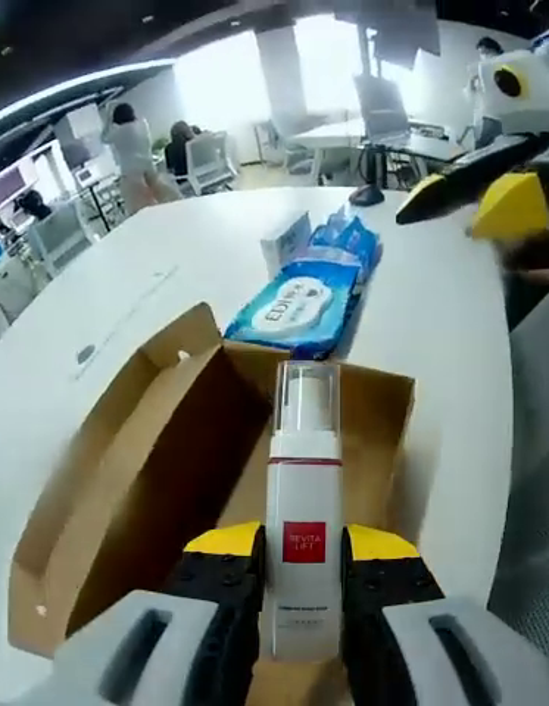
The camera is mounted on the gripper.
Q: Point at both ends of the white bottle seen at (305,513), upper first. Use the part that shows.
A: (307,362) and (302,660)
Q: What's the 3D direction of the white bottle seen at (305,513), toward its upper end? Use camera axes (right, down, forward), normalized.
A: (0.06, -0.86, 0.50)
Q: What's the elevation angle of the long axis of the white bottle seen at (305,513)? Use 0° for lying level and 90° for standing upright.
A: 12°
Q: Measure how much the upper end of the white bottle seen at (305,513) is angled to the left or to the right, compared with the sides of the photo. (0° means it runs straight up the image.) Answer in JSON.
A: {"direction": "right", "degrees": 1}
